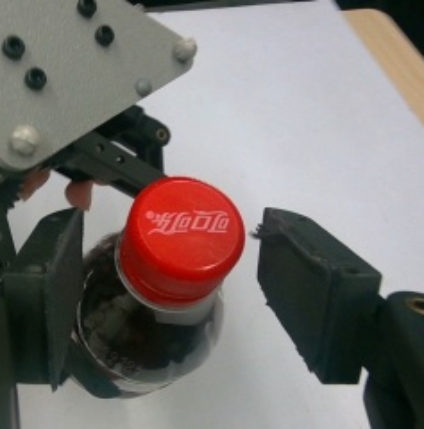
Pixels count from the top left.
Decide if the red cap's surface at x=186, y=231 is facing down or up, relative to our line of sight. up
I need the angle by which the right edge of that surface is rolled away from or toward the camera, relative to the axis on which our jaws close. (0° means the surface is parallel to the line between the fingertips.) away by 6 degrees
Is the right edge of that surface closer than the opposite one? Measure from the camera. nope
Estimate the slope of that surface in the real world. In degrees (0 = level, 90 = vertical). 2 degrees
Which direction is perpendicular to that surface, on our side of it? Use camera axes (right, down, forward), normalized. x=0.28, y=-0.47, z=-0.84
